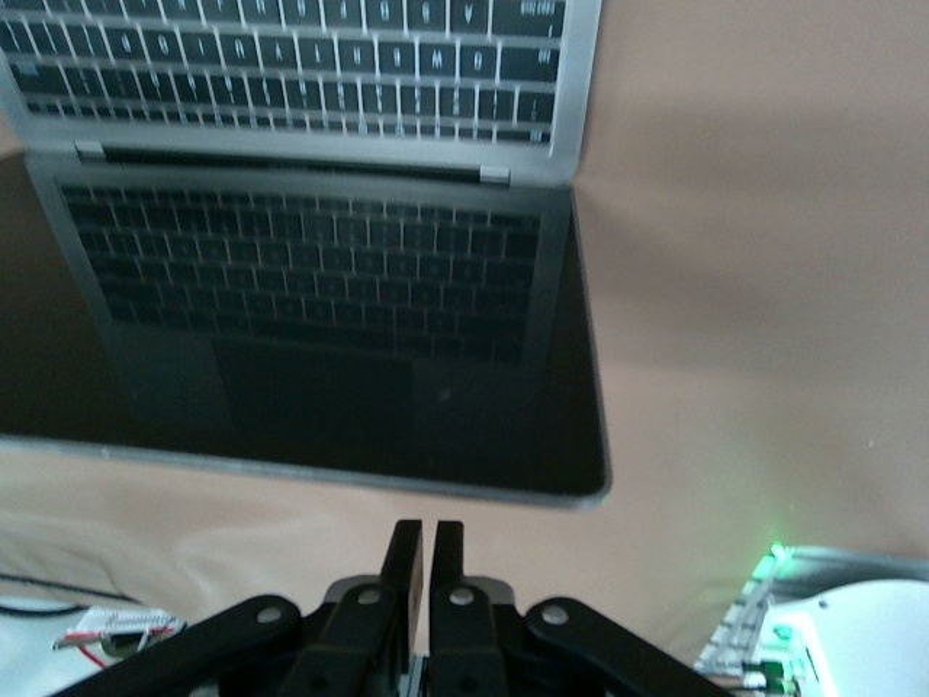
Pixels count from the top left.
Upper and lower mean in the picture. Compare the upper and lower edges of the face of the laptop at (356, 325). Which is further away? upper
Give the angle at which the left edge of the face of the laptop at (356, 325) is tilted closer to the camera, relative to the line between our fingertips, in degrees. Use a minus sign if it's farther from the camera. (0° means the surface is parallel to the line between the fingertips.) 2
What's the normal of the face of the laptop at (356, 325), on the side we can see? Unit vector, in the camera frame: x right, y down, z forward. (0.03, -0.81, -0.59)
